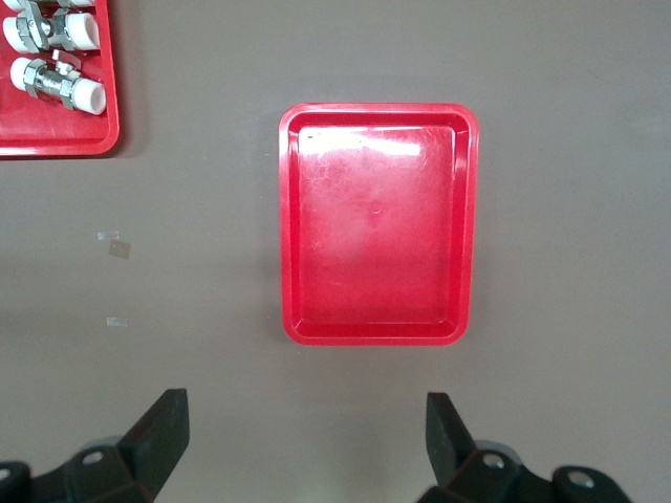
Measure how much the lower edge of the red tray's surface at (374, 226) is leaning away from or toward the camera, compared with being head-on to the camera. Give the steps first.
Normal (right, down, forward): (-0.01, 0.17, -0.99)
Result: 6° away
